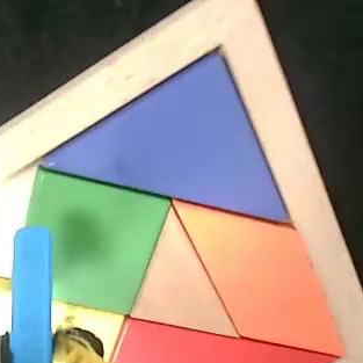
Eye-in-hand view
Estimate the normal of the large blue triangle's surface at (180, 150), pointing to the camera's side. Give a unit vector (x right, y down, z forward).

[0.23, 0.32, -0.92]

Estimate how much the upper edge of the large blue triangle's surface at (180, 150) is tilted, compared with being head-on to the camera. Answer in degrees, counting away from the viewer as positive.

-16

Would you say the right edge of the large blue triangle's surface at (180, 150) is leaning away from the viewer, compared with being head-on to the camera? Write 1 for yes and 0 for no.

1

